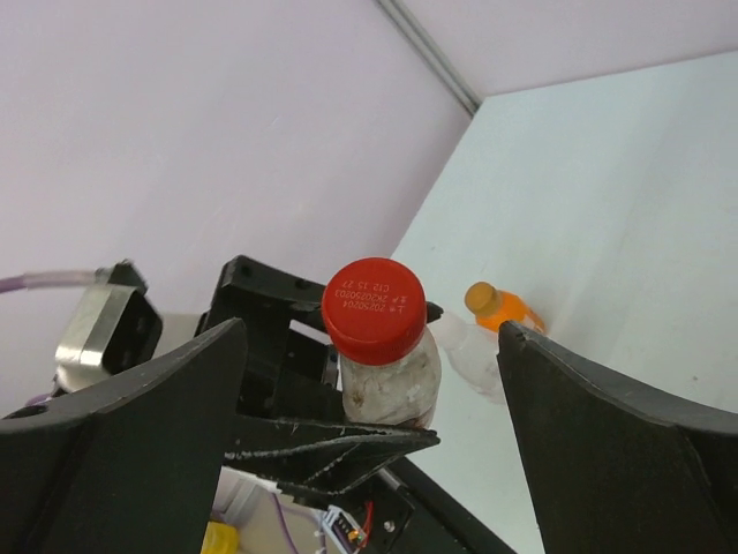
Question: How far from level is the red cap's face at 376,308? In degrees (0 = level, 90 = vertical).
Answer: 41 degrees

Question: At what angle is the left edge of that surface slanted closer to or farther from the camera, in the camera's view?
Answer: farther from the camera by 3 degrees

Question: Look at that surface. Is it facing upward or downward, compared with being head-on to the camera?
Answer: upward

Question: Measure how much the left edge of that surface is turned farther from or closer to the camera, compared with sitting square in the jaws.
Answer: farther from the camera by 2 degrees

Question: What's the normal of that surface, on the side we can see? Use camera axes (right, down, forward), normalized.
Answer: [-0.06, -0.48, -0.87]

